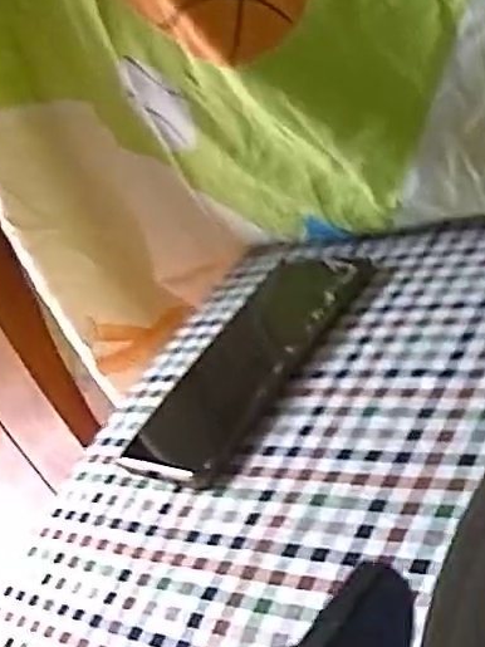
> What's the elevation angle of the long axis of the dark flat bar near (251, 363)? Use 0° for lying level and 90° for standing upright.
2°
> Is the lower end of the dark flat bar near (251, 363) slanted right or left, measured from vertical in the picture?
left
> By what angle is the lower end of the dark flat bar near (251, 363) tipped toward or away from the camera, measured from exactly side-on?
toward by 29°
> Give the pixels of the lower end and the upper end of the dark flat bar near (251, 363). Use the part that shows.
(154, 492) and (356, 240)
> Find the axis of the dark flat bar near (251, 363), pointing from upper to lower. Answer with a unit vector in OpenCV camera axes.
x=-0.59, y=0.64, z=-0.49
